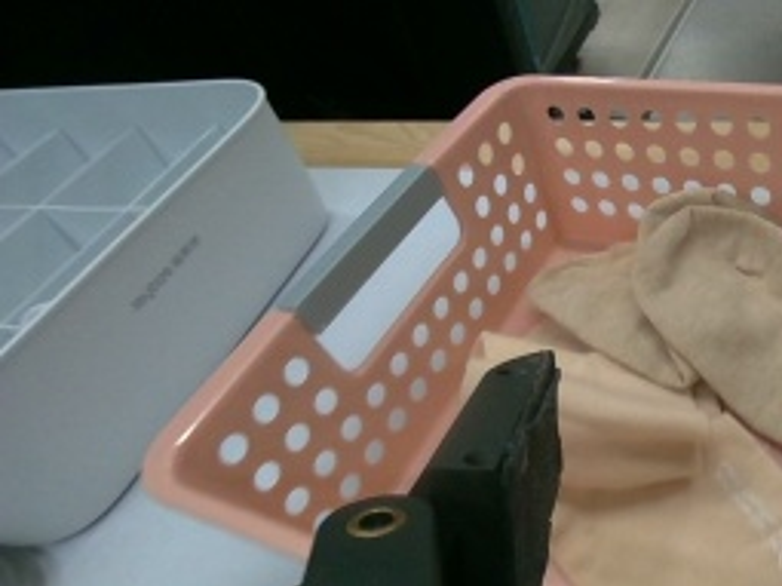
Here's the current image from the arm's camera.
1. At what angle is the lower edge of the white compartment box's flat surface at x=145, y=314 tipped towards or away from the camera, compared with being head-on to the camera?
7° away from the camera
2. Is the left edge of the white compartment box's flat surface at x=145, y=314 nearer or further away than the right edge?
nearer
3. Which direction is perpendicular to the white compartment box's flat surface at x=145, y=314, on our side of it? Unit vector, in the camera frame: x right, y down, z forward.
x=0.85, y=0.09, z=-0.53
